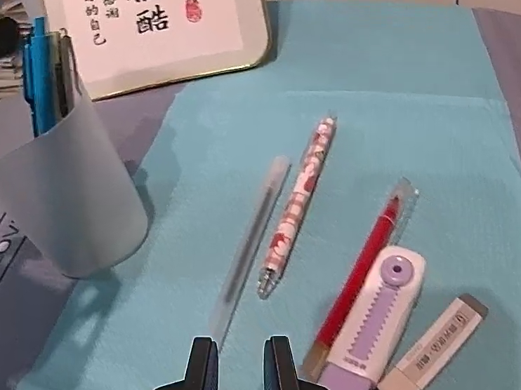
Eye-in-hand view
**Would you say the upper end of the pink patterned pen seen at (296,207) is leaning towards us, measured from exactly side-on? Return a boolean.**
false

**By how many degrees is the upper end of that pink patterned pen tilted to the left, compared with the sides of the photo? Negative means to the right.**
-21

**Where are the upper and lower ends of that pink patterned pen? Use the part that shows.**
(330,116) and (261,298)

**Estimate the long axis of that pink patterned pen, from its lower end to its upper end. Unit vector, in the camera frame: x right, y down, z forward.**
x=0.33, y=-0.72, z=0.61

